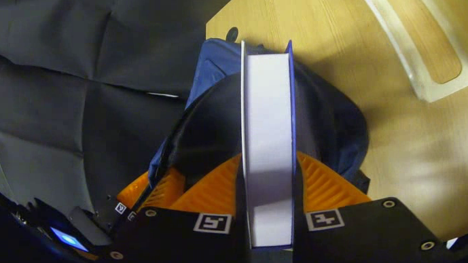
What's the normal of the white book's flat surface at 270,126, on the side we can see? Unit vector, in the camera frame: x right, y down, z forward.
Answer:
x=-0.11, y=0.05, z=-0.99
